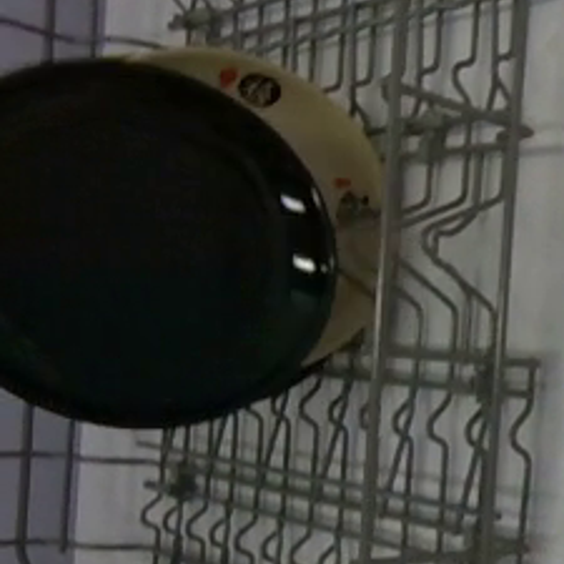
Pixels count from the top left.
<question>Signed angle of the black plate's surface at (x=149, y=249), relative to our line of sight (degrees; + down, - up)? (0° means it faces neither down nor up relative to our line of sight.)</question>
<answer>6</answer>
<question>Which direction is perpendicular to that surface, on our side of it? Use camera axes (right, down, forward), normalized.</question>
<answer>[0.04, 0.13, -0.99]</answer>
